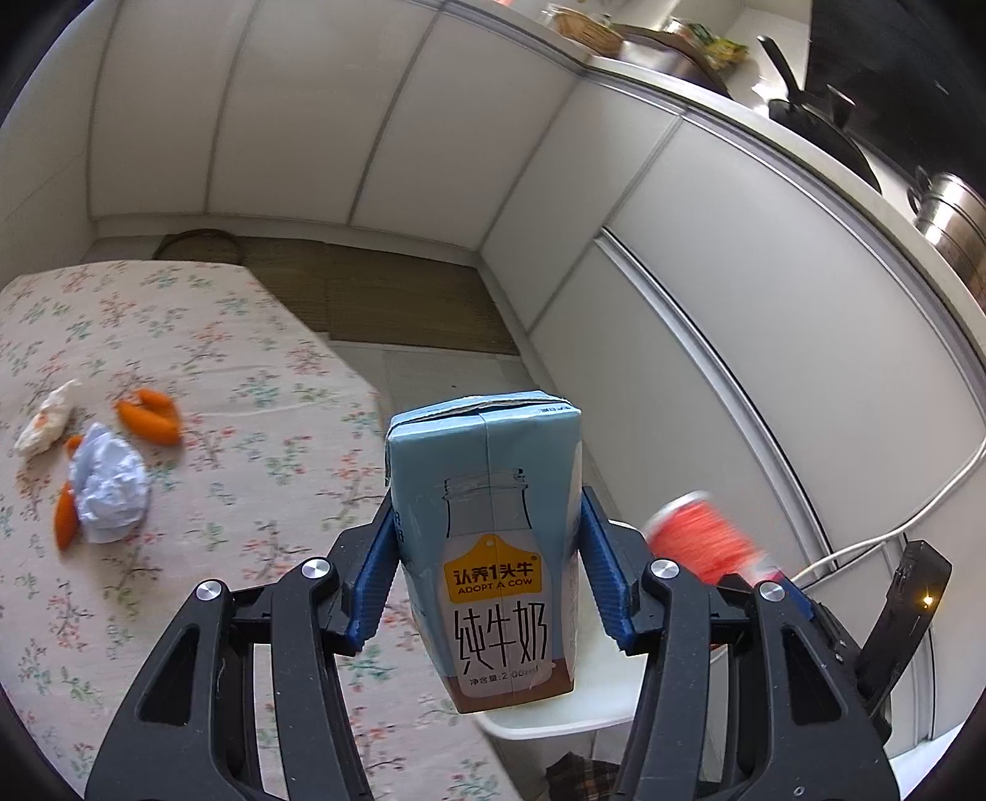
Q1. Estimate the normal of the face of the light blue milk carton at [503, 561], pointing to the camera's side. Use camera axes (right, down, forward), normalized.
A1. [0.14, 0.17, -0.97]

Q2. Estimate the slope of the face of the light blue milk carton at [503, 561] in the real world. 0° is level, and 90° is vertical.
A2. 54 deg

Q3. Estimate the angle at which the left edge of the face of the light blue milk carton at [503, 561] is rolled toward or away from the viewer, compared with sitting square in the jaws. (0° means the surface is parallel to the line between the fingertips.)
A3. 8 deg toward the viewer

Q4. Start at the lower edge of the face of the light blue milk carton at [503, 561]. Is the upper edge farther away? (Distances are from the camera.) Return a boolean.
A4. false

